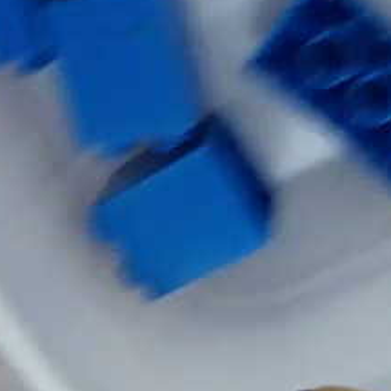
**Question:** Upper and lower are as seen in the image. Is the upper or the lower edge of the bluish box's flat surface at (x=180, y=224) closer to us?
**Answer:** The upper edge.

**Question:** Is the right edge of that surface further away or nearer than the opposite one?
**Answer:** Nearer.

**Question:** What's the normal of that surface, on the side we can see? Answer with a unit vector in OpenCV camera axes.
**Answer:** x=-0.11, y=0.41, z=-0.91

